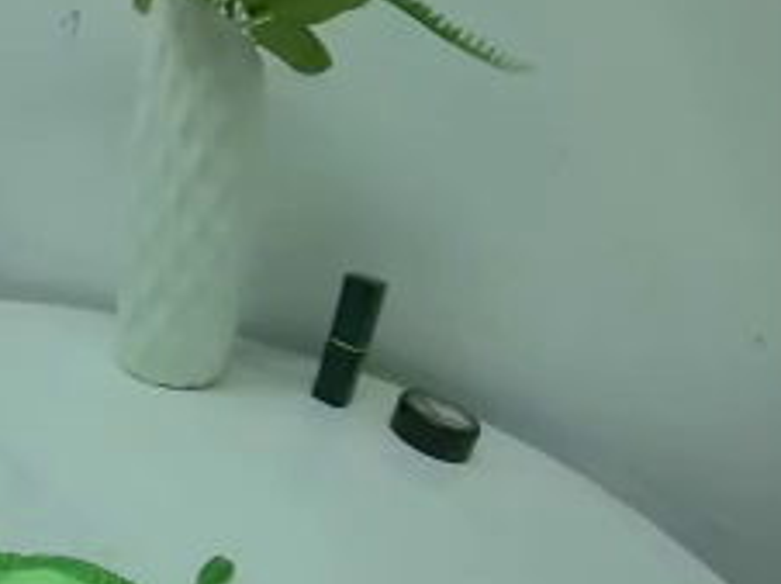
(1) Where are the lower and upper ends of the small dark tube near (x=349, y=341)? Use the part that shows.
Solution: (x=328, y=404) and (x=367, y=276)
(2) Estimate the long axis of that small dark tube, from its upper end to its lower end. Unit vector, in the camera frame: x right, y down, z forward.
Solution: (-0.29, 0.95, 0.15)
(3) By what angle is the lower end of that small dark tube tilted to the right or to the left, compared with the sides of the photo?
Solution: 17° to the left
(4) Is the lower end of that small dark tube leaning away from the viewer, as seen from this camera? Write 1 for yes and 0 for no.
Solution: 1
